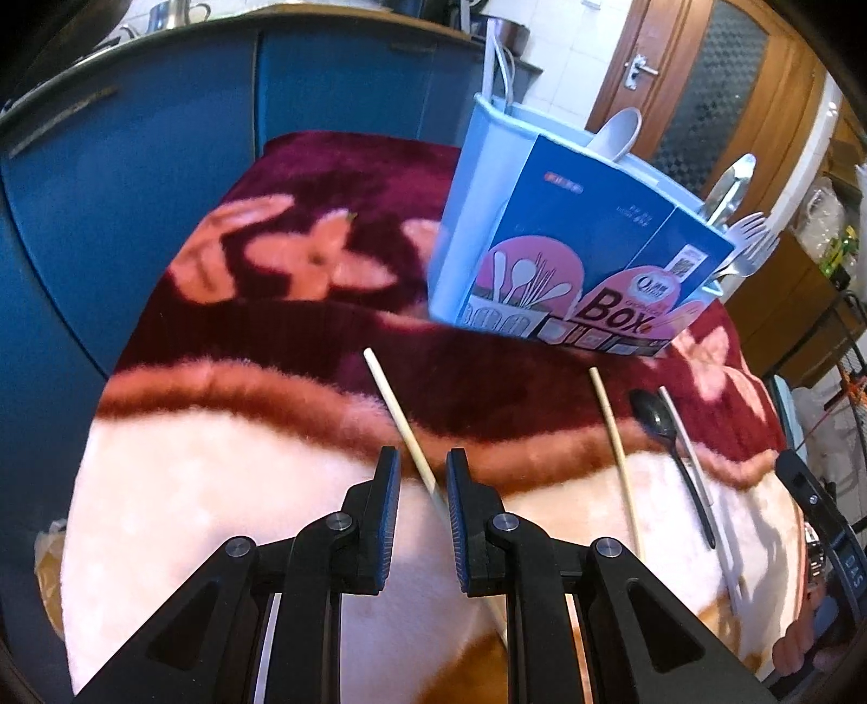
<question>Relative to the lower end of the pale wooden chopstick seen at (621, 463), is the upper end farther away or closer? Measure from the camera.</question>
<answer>farther away</answer>
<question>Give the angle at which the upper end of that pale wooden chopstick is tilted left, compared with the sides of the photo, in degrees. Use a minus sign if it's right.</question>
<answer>13</answer>
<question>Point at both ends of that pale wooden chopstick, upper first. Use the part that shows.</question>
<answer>(593, 367) and (639, 561)</answer>
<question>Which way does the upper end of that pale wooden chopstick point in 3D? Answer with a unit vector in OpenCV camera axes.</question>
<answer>x=-0.08, y=-0.83, z=0.56</answer>
